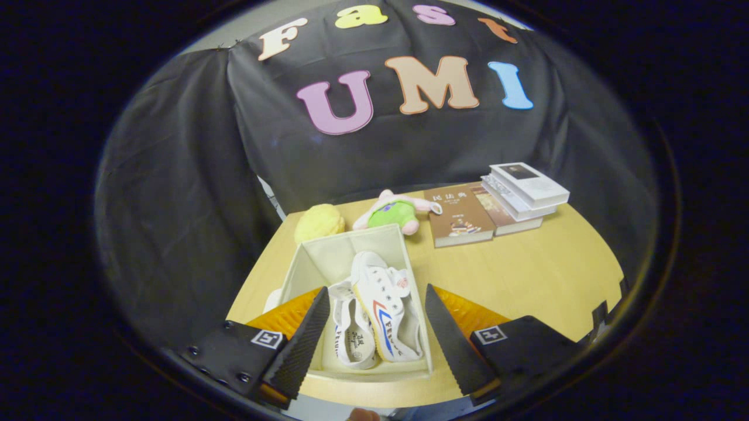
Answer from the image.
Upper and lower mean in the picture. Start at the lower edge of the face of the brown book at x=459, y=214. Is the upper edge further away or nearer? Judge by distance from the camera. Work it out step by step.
Normal (right, down, forward): (-0.21, -0.83, -0.53)
Result: further away
